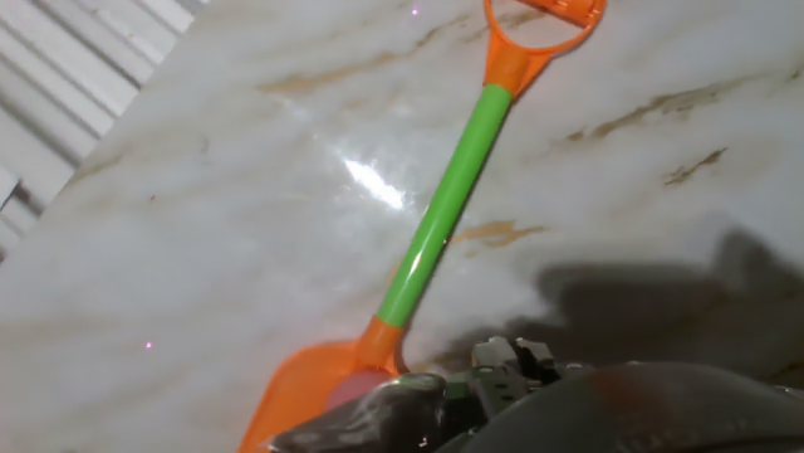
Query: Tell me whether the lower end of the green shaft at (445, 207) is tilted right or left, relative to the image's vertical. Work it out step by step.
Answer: Ends: lower (389, 324); upper (502, 87)
Result: left
